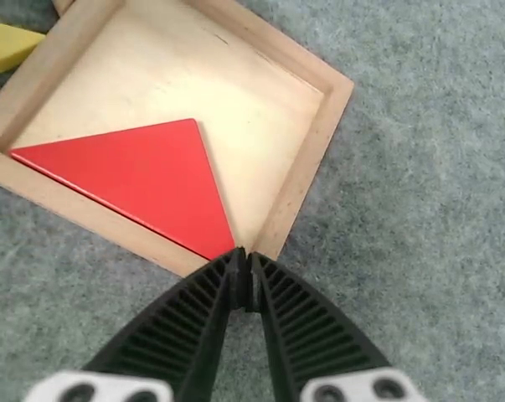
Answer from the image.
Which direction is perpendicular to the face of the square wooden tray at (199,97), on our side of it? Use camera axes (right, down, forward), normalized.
x=0.27, y=-0.20, z=-0.94
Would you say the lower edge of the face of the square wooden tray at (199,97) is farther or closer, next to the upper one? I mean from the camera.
Closer.
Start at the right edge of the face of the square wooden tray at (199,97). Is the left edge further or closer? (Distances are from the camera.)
Closer.
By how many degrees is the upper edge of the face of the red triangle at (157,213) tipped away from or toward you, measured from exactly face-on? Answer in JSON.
{"direction": "away", "degrees": 5}
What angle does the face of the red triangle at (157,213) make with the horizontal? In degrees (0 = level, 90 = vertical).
5°.
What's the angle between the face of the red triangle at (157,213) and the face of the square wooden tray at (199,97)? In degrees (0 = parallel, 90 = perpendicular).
5°.
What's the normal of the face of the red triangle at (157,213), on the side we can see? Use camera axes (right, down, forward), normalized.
x=0.28, y=-0.11, z=-0.95
